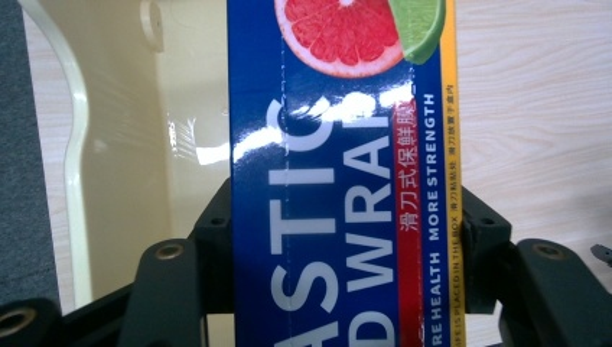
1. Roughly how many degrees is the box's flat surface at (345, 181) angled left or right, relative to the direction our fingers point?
right by 2°
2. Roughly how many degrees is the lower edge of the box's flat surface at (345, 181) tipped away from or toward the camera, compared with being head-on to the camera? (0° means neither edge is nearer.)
away from the camera by 2°
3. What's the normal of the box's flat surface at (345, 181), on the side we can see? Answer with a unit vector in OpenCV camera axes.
(0.03, 0.00, -1.00)
